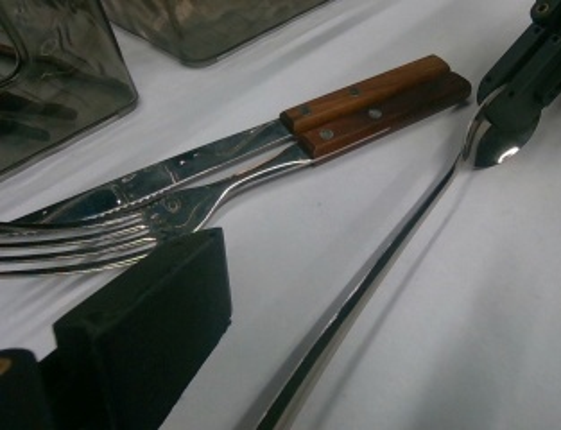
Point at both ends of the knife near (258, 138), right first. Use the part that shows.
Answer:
(447, 60) and (25, 234)
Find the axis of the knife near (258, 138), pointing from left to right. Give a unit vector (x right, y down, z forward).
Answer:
(0.87, -0.46, 0.18)
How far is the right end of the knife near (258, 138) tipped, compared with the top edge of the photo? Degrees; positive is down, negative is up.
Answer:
-22
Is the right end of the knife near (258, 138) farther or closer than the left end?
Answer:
Farther.
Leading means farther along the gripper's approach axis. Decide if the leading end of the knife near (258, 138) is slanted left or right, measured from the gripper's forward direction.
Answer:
Right.
